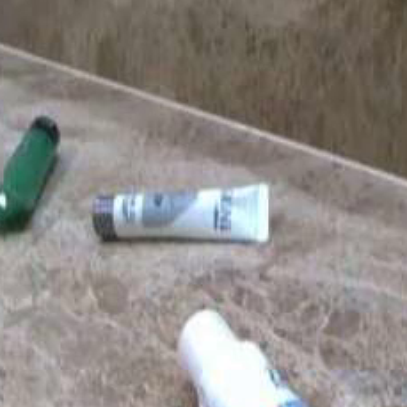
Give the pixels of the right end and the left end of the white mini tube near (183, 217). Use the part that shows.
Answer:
(269, 215) and (93, 218)
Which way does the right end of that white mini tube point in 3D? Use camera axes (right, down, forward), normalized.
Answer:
x=0.99, y=-0.01, z=-0.10
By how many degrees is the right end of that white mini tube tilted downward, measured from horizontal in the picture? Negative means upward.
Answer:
-1
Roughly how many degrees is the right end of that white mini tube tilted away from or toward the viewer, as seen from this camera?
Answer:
8° toward the viewer
